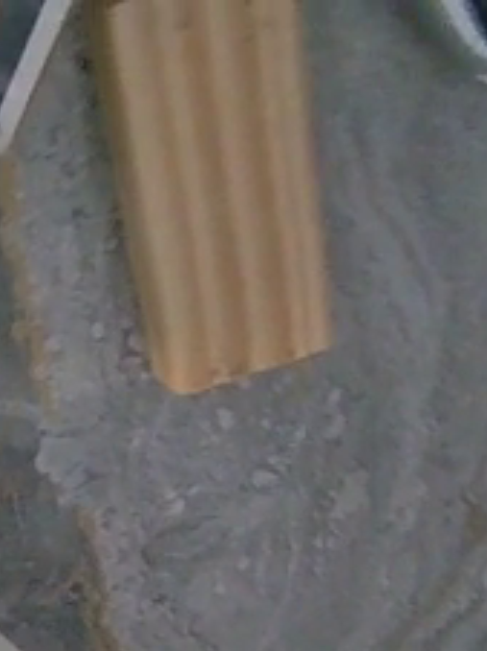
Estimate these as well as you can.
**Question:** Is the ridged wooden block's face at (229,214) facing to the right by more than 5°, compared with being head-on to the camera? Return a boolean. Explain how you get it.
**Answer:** Normal (right, down, forward): x=0.41, y=0.26, z=-0.88
Result: True

